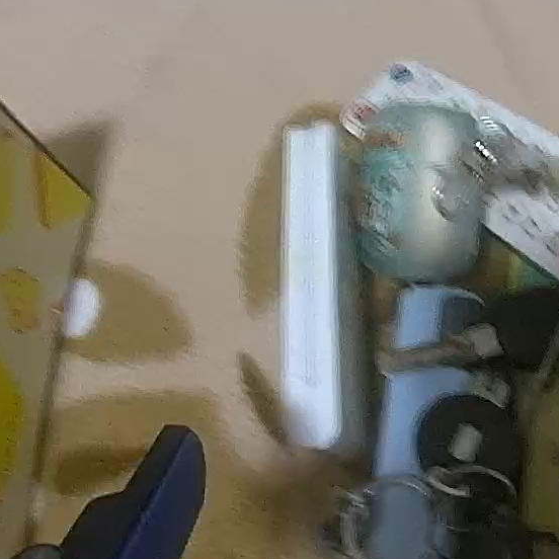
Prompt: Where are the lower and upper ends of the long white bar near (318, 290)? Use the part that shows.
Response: (328, 457) and (312, 123)

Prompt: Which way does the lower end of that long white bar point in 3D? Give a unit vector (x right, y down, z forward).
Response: x=0.02, y=0.93, z=-0.37

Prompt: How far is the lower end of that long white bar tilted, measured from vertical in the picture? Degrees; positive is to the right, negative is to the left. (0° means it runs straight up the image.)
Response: 3

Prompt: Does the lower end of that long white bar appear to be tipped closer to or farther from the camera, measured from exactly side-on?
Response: Closer to the camera

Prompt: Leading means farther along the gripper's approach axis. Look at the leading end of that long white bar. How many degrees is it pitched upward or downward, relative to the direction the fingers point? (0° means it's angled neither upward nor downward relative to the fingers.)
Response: 53 degrees upward

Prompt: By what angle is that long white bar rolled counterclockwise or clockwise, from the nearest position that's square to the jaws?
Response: 6 degrees counterclockwise

